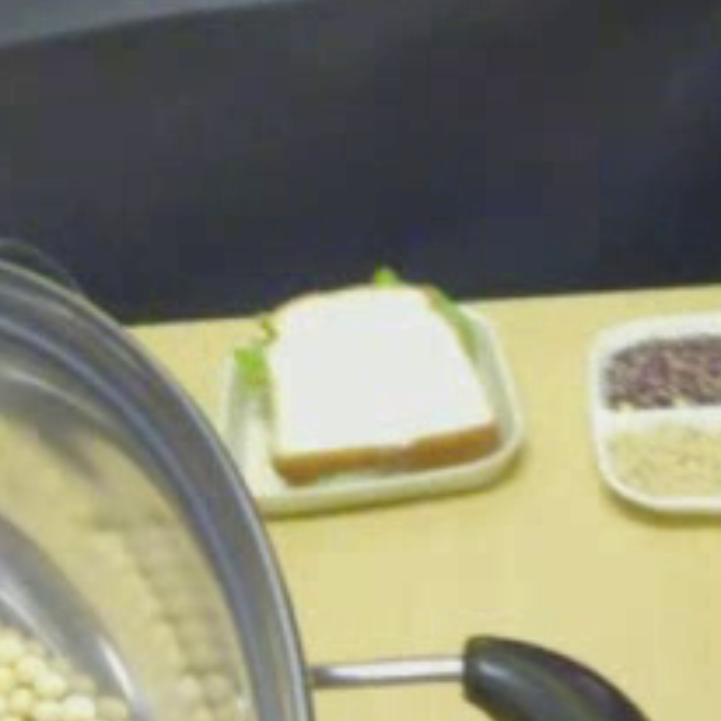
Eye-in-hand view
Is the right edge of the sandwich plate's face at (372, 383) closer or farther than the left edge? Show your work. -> Normal (right, down, forward): x=-0.12, y=-0.78, z=-0.61
Result: closer
